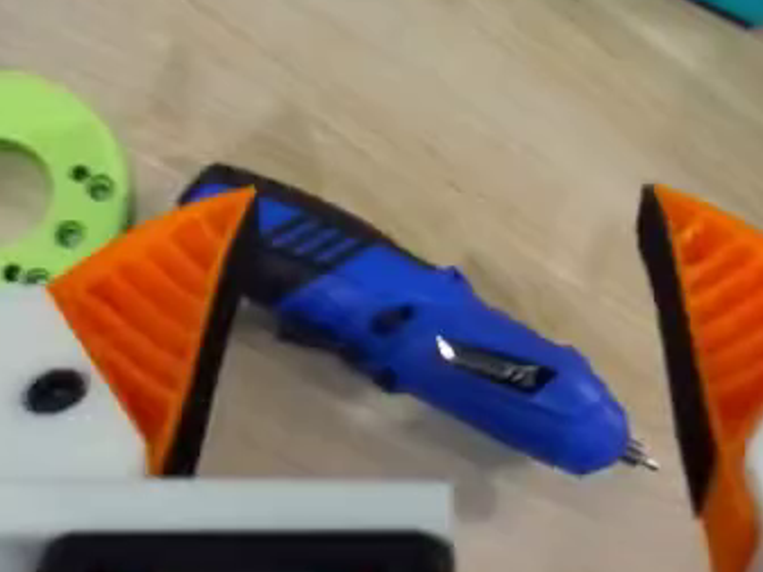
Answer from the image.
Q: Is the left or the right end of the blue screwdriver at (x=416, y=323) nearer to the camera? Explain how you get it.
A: Ends: right (x=653, y=475); left (x=192, y=179)
Axis, left to right (right, down, forward): [0.83, 0.54, 0.13]
Result: left
